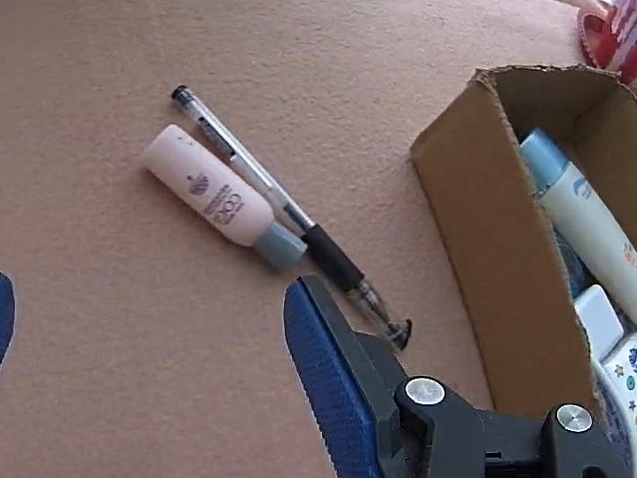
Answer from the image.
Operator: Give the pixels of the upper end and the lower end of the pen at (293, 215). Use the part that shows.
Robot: (175, 89) and (407, 343)
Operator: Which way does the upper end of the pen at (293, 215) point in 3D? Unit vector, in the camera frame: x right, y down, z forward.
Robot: [-0.68, -0.74, -0.03]
